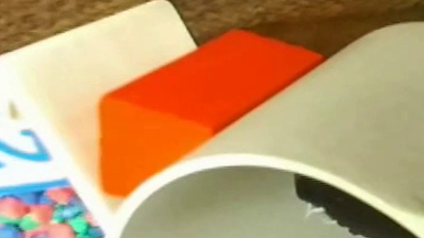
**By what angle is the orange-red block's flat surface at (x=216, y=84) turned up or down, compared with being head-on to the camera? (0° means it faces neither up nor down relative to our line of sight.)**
up by 63°

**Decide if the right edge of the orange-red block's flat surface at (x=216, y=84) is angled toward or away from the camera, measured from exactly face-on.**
away from the camera

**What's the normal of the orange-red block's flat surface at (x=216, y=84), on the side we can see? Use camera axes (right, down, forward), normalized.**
[0.08, -0.87, -0.48]

